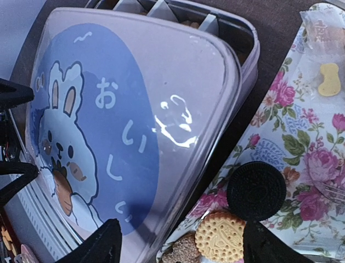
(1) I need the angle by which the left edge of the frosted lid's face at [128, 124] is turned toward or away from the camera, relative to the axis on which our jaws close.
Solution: 20 degrees away from the camera
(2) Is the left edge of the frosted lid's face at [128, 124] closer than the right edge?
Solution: no
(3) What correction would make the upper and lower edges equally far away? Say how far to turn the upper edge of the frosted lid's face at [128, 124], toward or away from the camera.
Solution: turn it 2 degrees away from the camera
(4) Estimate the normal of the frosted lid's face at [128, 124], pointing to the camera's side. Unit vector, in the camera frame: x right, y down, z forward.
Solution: (-0.38, 0.07, -0.92)
